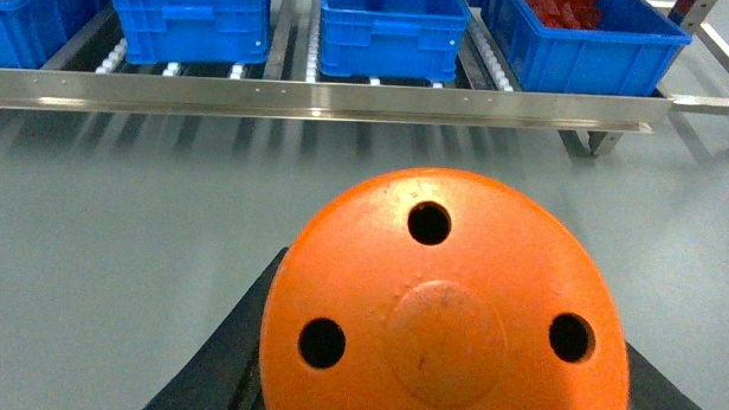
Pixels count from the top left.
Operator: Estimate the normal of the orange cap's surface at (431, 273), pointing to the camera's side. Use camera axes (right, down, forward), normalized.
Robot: x=-0.05, y=-0.17, z=-0.98
